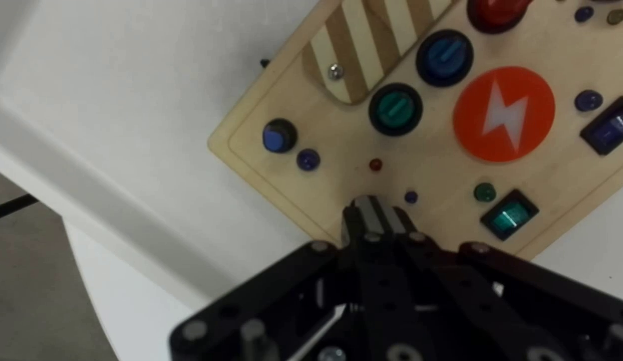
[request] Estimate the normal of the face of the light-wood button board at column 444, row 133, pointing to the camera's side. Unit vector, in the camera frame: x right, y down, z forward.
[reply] (-0.08, 0.25, -0.96)
